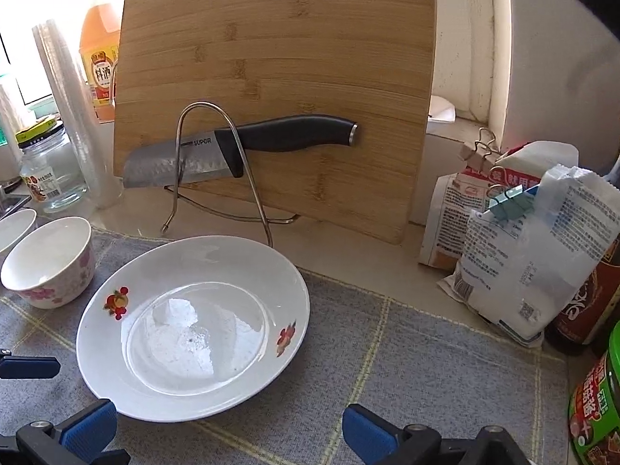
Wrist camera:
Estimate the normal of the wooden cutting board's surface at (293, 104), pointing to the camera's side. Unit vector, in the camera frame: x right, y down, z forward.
(-0.42, 0.17, -0.89)
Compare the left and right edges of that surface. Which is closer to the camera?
the right edge
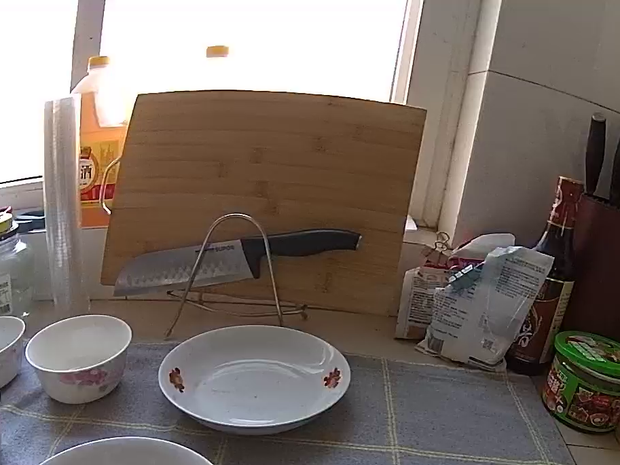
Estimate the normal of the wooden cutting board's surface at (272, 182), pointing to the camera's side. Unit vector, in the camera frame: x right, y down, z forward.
(-0.13, -0.14, -0.98)
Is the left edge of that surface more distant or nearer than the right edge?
more distant
